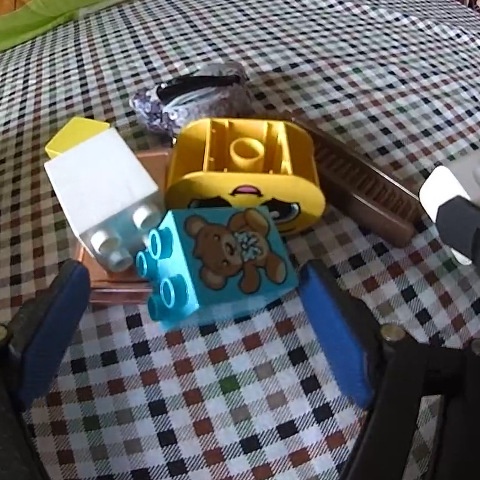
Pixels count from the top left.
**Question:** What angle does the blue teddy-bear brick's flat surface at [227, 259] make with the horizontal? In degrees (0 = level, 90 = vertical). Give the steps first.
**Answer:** Normal (right, down, forward): (0.48, -0.46, -0.75)
Up: (-0.02, -0.50, -0.86)
Result: 30°

